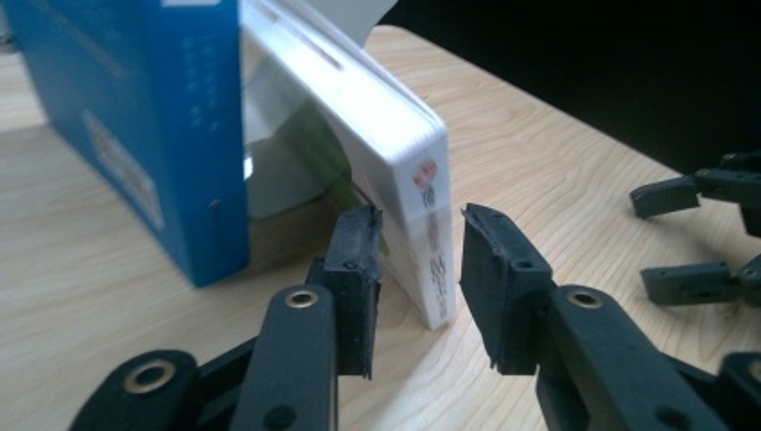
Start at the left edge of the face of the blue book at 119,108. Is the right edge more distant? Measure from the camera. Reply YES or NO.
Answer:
NO
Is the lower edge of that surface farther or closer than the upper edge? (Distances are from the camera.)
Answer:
farther
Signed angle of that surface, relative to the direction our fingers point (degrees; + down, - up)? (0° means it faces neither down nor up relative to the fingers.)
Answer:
15
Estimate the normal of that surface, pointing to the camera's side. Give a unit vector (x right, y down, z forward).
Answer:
(-0.65, 0.41, -0.64)
